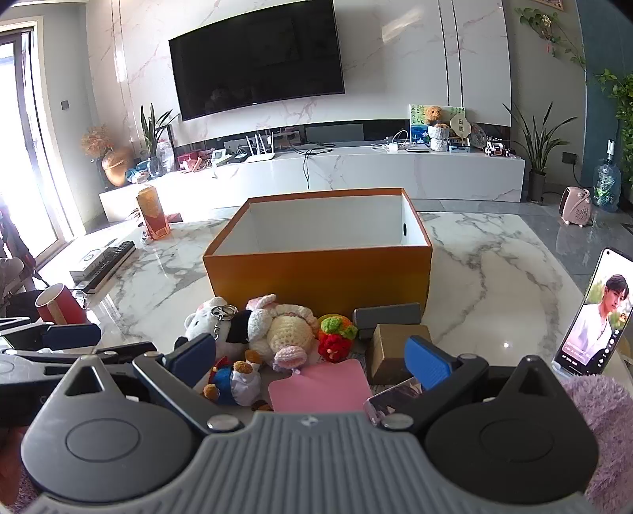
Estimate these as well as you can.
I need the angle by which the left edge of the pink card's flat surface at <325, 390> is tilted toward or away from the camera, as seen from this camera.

away from the camera by 4 degrees

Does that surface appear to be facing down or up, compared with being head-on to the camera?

up

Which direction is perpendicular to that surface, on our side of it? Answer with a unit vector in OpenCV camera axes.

(-0.09, -0.79, -0.60)

